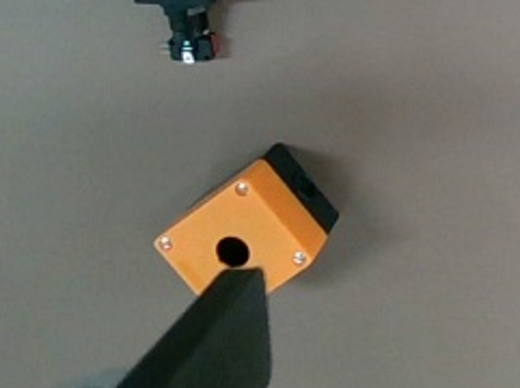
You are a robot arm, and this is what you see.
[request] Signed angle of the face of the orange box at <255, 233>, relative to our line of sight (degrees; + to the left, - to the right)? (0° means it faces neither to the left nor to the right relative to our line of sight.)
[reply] 24
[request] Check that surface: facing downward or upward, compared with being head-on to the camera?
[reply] Down
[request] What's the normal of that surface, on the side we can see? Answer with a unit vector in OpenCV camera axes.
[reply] x=-0.36, y=0.40, z=-0.84
